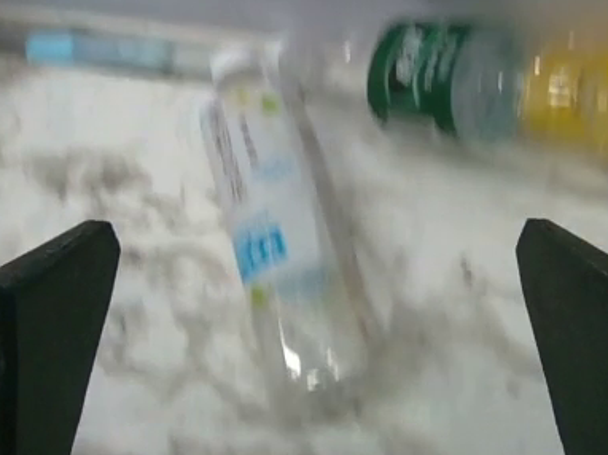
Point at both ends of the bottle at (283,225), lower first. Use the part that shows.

(333,410) and (235,47)

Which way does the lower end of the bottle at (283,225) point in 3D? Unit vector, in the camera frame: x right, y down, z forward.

x=0.26, y=0.90, z=-0.35

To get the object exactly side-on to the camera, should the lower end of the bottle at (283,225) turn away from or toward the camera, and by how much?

Turn it away from the camera by 22°.

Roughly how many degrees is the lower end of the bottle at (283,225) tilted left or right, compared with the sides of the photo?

Right by 15°.

